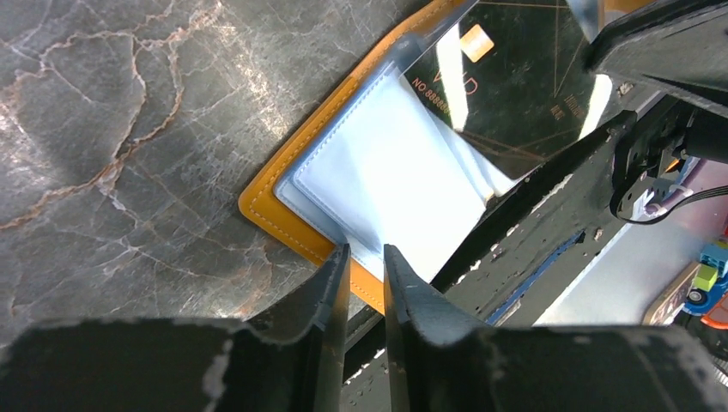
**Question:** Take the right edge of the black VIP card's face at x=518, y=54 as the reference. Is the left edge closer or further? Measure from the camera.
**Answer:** Closer.

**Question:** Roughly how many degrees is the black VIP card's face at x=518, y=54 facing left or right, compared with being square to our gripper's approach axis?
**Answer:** 12° right.

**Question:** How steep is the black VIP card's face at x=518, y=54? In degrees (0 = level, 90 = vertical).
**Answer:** 25°.

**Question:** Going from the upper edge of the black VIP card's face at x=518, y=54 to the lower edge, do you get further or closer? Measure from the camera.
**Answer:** Further.

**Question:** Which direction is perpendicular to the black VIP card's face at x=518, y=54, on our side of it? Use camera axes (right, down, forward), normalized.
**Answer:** (0.19, 0.61, -0.77)

